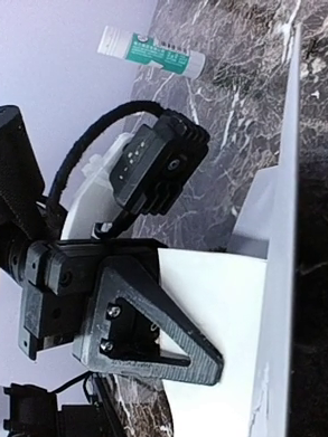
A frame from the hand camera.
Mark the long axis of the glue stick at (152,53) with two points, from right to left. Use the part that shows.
(202,69) and (101,38)
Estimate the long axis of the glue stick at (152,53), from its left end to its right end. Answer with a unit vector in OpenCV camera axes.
(0.94, 0.16, 0.31)
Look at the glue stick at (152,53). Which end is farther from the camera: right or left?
right
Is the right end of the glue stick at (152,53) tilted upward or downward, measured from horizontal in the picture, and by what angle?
down by 17°
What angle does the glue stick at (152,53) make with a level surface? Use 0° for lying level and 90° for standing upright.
89°
